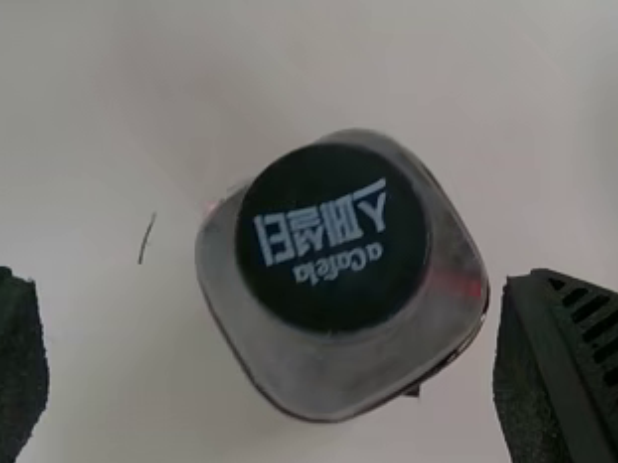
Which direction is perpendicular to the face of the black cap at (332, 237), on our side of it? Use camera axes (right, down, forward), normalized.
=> [-0.08, -0.18, -0.98]
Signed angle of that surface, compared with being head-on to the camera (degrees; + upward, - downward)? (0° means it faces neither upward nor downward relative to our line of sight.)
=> 10
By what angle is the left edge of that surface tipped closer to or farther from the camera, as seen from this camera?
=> farther by 3 degrees
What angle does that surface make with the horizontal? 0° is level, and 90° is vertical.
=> 2 degrees
